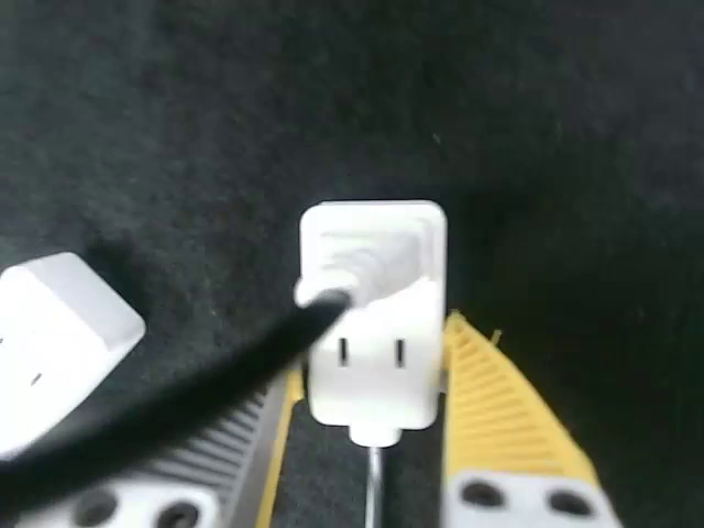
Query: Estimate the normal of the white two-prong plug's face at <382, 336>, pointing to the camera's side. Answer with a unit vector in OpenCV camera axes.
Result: [-0.10, 0.16, -0.98]
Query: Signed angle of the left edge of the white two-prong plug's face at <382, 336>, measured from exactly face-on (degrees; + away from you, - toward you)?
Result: 3
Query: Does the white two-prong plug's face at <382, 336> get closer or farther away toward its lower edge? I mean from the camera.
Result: farther away
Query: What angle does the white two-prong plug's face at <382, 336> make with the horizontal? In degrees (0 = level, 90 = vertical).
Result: 1°
